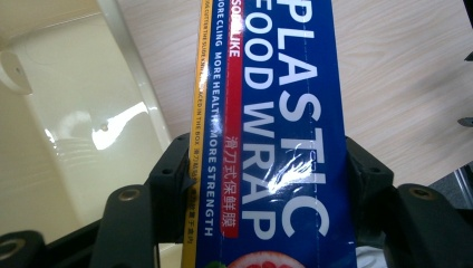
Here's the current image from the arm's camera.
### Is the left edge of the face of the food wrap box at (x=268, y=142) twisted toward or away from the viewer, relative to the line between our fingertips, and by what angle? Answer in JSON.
{"direction": "toward", "degrees": 3}

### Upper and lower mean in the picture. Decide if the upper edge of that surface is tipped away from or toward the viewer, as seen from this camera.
Away

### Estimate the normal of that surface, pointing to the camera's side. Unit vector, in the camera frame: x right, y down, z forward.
(0.04, -0.28, -0.96)

